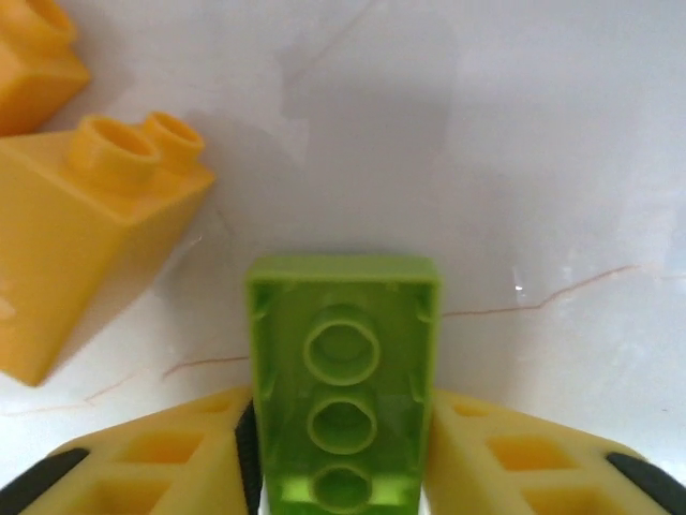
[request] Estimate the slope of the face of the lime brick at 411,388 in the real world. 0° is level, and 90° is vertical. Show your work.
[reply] Normal (right, down, forward): (-0.01, 0.29, -0.96)
Up: (-0.04, 0.35, -0.94)
Result: 4 deg
